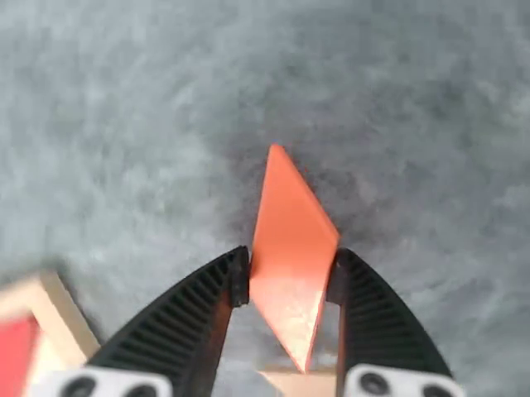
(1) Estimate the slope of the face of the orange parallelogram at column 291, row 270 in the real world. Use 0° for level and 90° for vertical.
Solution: 15°.
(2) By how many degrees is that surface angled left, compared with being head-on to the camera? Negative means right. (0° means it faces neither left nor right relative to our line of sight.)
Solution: 19
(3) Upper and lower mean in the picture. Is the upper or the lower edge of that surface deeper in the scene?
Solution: Lower.
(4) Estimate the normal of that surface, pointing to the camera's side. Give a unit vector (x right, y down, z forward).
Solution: [-0.38, 0.17, -0.91]
